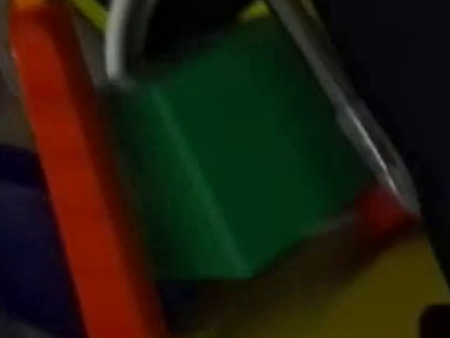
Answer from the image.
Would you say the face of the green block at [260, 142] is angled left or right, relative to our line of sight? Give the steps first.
Normal (right, down, forward): (0.56, -0.06, -0.83)
Result: Right
